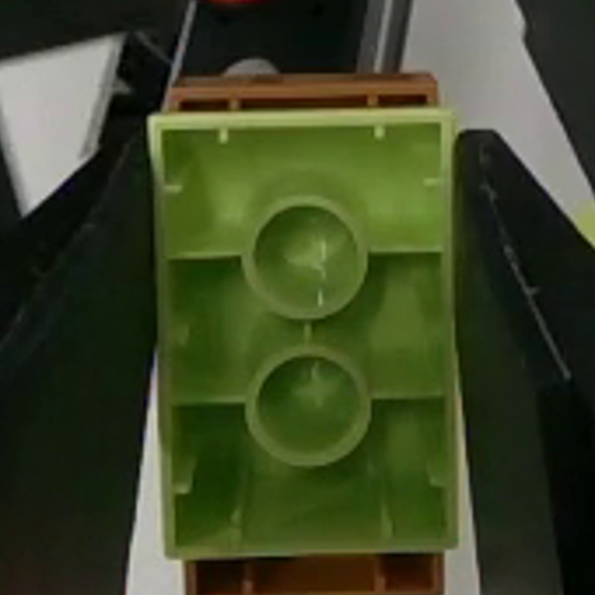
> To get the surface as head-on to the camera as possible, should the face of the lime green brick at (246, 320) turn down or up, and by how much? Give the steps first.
Normal (right, down, forward): x=0.00, y=0.33, z=-0.94
Result: turn it up by 20°
